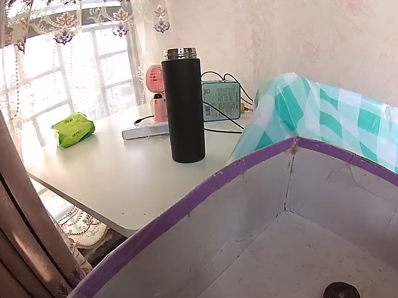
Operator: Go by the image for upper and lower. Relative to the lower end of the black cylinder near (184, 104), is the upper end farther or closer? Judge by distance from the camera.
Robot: closer
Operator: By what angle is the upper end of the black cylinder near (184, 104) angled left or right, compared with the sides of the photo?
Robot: 4 degrees left
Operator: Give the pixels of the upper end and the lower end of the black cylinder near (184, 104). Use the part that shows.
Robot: (180, 48) and (188, 162)
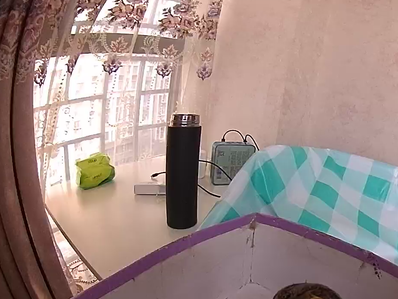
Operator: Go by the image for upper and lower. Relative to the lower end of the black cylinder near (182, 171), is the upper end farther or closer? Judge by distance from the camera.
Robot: closer
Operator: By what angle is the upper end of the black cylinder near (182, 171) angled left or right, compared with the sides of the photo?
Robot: 2 degrees right
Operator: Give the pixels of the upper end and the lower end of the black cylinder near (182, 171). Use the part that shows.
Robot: (186, 114) and (182, 229)
